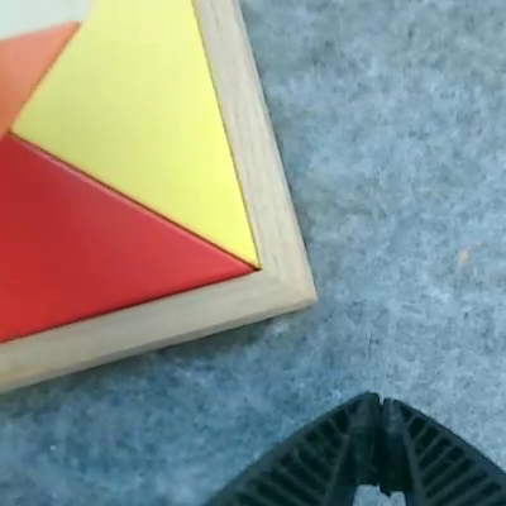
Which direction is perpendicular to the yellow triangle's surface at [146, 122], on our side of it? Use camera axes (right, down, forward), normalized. [-0.25, -0.25, -0.94]
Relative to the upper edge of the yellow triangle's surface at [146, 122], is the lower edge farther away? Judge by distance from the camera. no
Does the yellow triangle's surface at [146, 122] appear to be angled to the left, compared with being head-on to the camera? yes
